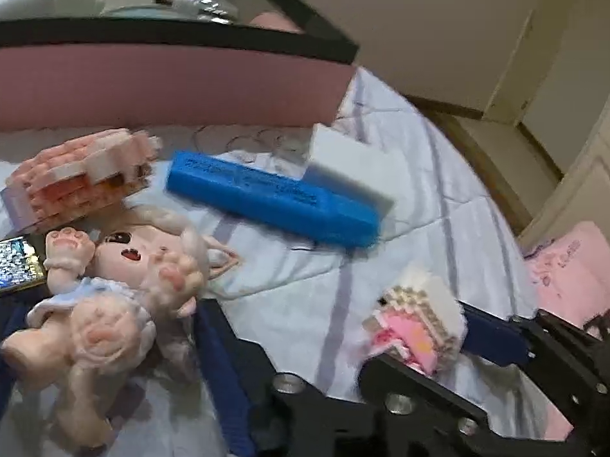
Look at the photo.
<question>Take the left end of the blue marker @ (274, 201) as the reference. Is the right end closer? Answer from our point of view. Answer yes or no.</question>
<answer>No</answer>
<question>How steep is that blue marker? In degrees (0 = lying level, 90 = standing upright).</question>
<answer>2 deg</answer>
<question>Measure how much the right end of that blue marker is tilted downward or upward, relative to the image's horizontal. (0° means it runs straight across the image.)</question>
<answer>Down by 17 deg</answer>
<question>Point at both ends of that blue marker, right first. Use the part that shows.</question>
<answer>(377, 234) and (169, 170)</answer>
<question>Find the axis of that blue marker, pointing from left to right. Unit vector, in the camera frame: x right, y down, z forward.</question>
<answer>x=0.92, y=0.28, z=0.27</answer>
